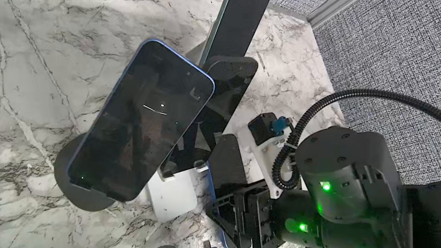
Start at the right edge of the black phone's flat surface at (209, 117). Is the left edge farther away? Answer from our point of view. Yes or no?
No.

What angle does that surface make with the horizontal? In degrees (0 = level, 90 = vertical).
62°.

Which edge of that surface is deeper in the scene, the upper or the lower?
The lower edge.

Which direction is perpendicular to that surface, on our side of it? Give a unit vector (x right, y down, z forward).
[0.58, 0.67, -0.46]

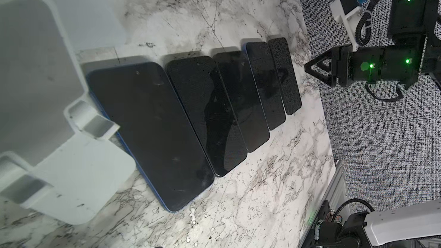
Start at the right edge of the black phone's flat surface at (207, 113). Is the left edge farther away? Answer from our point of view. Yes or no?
No.

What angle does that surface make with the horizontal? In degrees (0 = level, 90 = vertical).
1°.

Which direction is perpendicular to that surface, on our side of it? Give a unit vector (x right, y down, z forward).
[0.64, -0.14, -0.76]

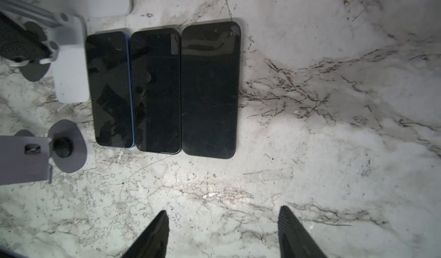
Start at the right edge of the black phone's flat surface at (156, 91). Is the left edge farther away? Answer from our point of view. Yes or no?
Yes.

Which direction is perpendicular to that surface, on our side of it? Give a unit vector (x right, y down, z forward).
[-0.18, 0.11, -0.98]

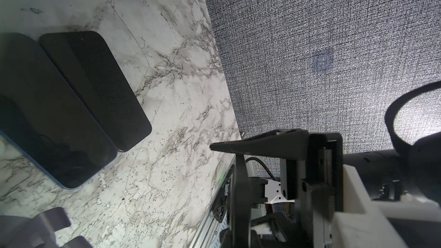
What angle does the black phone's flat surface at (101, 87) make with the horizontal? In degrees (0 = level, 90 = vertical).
1°.

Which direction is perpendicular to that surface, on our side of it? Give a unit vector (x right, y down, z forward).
[0.88, -0.10, -0.47]

